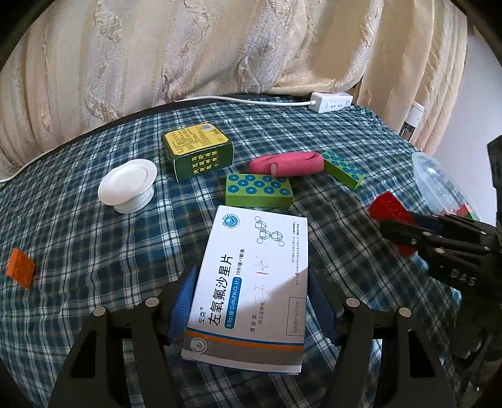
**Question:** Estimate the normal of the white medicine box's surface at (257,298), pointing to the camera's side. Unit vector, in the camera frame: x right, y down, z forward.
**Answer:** [0.05, -0.65, -0.75]

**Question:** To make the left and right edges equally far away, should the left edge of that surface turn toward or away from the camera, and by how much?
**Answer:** turn it away from the camera by 4°

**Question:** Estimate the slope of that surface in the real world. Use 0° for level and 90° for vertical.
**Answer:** 2°

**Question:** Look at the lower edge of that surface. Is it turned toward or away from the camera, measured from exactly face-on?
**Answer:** toward

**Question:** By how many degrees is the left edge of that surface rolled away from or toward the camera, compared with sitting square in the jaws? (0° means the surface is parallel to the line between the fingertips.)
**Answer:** toward by 2°

